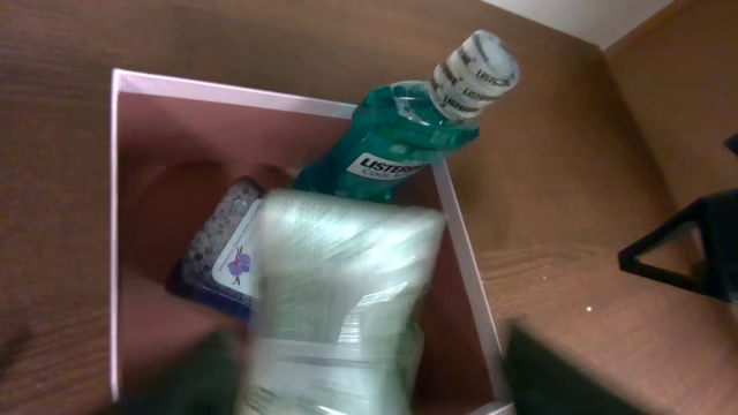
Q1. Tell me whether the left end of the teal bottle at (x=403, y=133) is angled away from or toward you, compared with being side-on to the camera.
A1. Away from me.

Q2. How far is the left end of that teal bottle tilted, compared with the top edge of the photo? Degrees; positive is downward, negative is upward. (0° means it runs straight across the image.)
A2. 35

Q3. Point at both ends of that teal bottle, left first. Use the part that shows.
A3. (x=306, y=202) and (x=512, y=57)

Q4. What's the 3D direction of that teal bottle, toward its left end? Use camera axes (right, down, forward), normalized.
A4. [-0.64, 0.36, 0.68]

